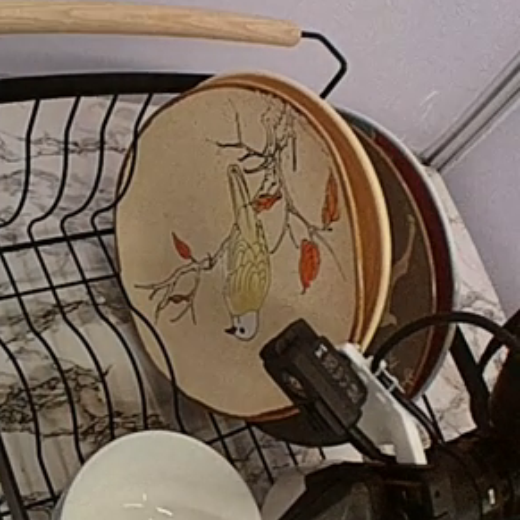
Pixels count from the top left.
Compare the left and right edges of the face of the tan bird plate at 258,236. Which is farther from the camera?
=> the left edge
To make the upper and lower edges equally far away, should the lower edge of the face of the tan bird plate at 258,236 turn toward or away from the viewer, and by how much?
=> turn it toward the viewer by 4 deg
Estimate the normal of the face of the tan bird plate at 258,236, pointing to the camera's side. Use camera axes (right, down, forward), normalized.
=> (-0.63, 0.08, -0.77)
